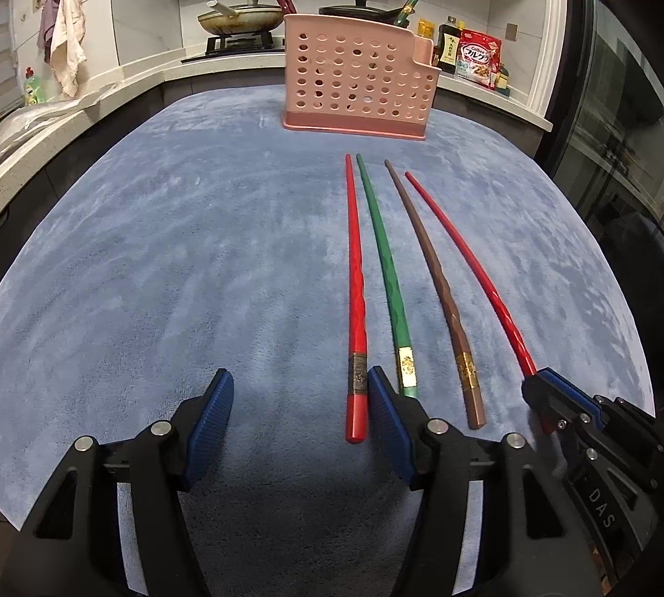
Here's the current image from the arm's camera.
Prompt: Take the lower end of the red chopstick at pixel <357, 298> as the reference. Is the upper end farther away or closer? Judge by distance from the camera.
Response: farther away

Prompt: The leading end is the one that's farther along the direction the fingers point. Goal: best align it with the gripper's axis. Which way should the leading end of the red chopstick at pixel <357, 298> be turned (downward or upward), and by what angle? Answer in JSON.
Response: {"turn": "down", "degrees": 38}

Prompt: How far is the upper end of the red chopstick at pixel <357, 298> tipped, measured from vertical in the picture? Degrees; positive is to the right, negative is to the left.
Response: -2

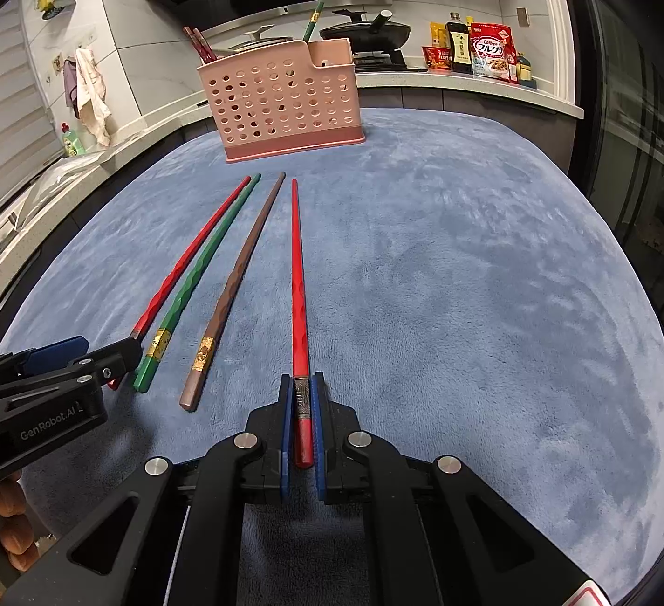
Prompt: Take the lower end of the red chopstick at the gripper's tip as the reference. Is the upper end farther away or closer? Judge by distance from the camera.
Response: farther away

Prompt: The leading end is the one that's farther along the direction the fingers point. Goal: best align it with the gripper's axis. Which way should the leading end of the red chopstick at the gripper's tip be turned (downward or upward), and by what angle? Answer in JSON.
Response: {"turn": "down", "degrees": 34}

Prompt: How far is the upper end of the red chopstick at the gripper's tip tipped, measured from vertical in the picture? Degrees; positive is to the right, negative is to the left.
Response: -2

